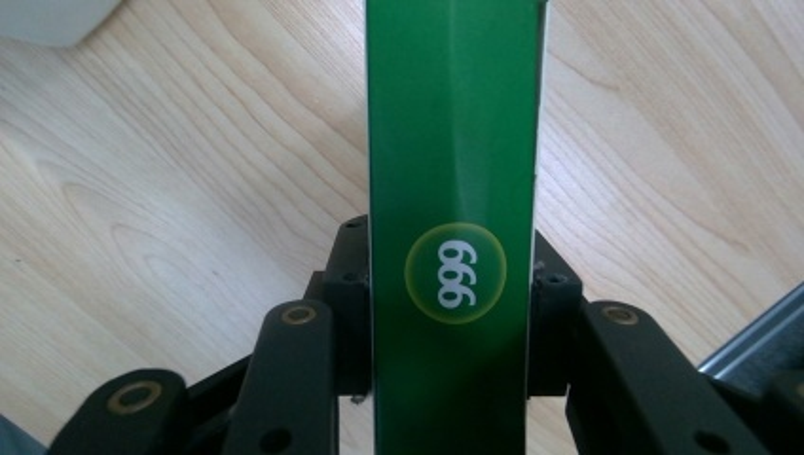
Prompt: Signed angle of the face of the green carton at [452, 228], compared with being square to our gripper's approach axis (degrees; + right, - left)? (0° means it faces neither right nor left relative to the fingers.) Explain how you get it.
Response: Normal (right, down, forward): (-0.05, 0.16, -0.99)
Fingers: (-0.01, -0.31, 0.95)
Result: -3

